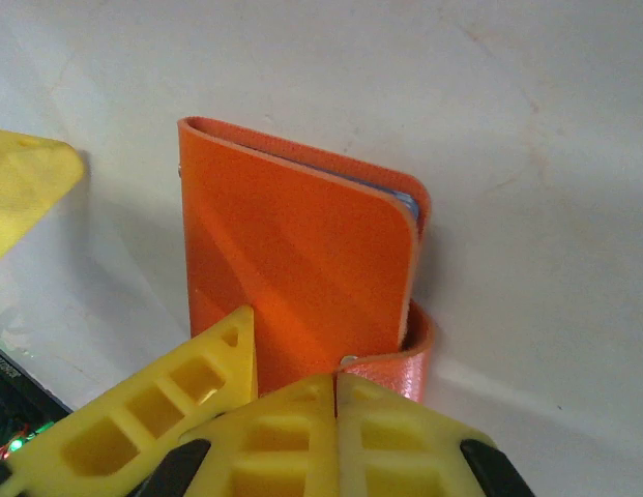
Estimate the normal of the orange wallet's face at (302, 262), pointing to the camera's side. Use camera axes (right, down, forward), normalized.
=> x=-0.52, y=0.31, z=-0.79
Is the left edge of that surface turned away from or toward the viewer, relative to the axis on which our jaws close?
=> away
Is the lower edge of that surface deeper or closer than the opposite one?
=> deeper
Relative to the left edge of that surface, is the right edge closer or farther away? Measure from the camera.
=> closer
